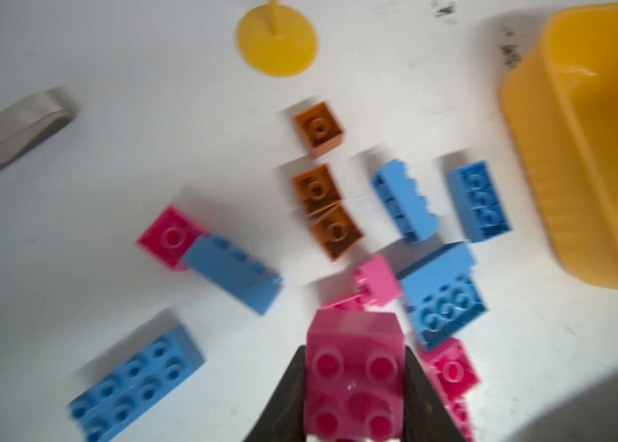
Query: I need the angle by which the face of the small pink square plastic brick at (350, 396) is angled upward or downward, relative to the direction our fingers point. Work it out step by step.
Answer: Normal (right, down, forward): [-0.16, -0.15, -0.97]
Fingers: [0.14, -0.47, 0.87]
Result: upward by 37°
